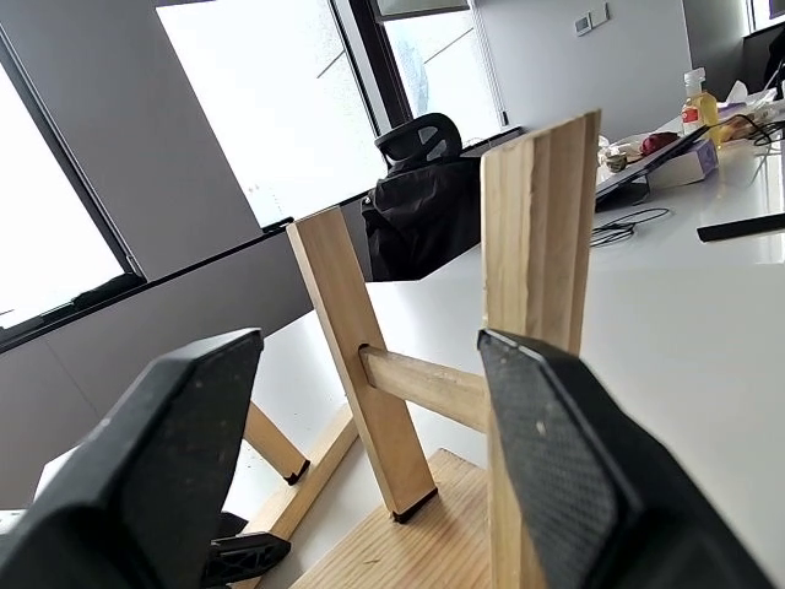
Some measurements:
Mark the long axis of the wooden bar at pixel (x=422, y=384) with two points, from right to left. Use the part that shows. (x=492, y=409) and (x=356, y=360)
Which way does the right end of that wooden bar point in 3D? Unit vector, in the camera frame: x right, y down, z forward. (0.59, 0.04, -0.81)
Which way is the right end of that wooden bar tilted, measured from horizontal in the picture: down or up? Down.
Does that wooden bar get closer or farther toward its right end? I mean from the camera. Closer.
